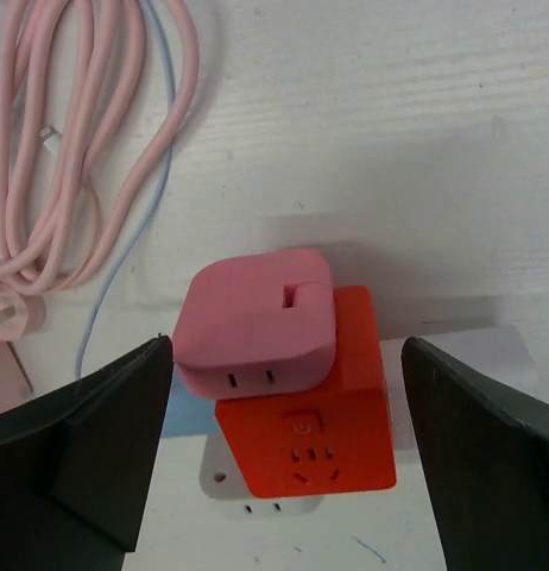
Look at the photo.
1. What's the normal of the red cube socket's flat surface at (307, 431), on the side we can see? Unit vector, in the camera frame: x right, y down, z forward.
[-0.08, 0.53, -0.85]
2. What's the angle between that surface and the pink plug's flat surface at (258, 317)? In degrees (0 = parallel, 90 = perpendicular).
84°.
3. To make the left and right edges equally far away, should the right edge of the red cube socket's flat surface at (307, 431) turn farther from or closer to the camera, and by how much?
Turn it farther from the camera by 2°.
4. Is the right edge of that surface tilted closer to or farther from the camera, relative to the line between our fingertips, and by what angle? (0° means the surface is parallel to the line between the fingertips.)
Closer to the camera by 2°.
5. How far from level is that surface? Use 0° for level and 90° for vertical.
20°.
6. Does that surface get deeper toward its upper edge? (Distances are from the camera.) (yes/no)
No.
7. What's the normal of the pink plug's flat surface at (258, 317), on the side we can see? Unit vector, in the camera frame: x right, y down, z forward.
[-0.20, -0.78, -0.59]
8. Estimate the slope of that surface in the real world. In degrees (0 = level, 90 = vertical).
68°.
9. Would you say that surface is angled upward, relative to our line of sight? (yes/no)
Yes.
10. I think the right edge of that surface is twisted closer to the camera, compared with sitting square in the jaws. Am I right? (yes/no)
Yes.
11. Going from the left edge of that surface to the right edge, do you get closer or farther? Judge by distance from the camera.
Closer.
